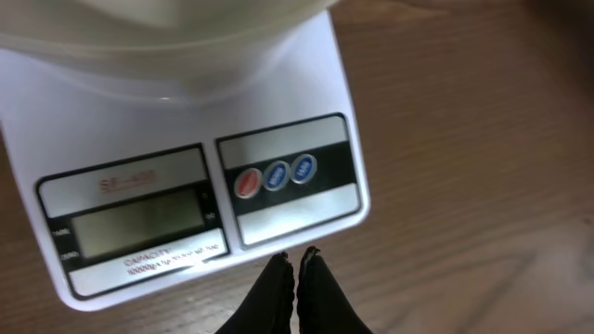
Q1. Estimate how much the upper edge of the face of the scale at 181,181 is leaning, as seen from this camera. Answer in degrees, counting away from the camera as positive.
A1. -7

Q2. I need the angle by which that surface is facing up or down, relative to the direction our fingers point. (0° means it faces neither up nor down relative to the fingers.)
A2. 22° up

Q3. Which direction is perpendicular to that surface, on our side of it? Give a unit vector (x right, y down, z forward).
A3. (0.28, 0.07, -0.96)

